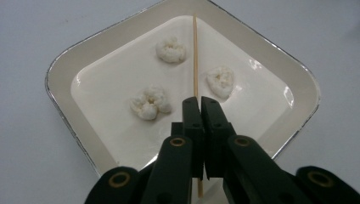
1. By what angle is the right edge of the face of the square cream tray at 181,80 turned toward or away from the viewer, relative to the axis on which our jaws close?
Away from the viewer by 1 degree
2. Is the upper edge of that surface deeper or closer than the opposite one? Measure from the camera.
Deeper
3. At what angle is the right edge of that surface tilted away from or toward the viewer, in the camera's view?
Away from the viewer by 2 degrees
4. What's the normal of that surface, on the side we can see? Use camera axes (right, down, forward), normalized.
[0.02, -0.46, -0.89]
